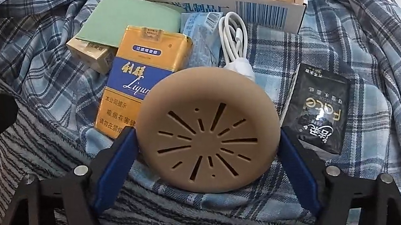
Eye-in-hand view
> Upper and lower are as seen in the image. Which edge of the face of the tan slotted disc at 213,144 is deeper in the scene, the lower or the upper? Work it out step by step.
Normal (right, down, forward): x=-0.11, y=0.39, z=-0.91
Result: The lower edge
